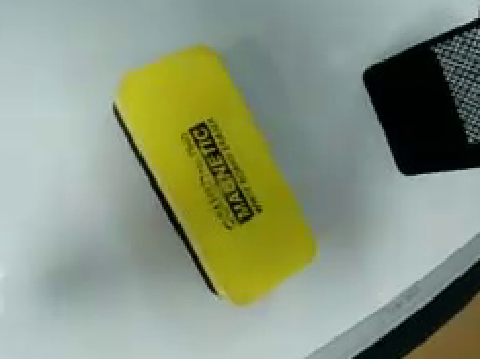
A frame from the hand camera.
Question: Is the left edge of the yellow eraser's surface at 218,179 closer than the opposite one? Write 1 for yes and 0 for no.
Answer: 1

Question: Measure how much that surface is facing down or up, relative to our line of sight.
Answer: 6° up.

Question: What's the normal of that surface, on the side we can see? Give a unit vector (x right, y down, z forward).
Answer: x=0.35, y=-0.09, z=-0.93

